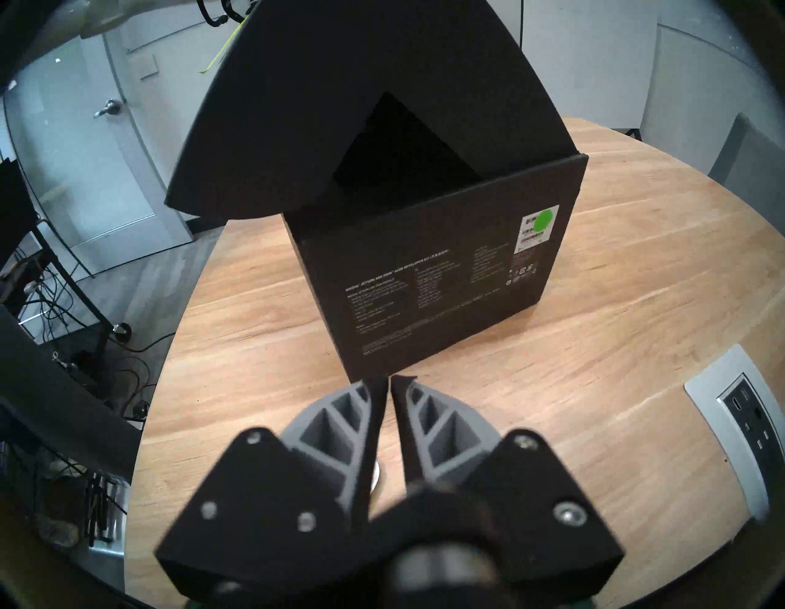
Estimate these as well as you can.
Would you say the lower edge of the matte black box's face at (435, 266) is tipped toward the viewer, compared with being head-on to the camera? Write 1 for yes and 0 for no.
0
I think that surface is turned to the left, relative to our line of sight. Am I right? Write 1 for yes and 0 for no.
0
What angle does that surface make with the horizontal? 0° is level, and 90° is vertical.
89°.
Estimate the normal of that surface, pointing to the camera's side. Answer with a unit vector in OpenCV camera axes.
[0.44, 0.64, -0.63]
